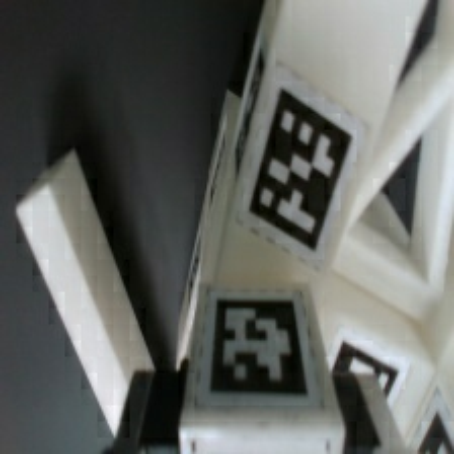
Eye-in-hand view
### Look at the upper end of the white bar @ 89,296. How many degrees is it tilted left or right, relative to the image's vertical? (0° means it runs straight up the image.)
Left by 21°.

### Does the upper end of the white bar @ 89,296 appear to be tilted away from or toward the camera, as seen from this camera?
Toward the camera.

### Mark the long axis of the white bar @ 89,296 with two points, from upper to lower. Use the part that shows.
42,176 and 134,410

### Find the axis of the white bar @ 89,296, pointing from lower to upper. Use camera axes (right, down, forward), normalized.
x=-0.37, y=-0.83, z=-0.41

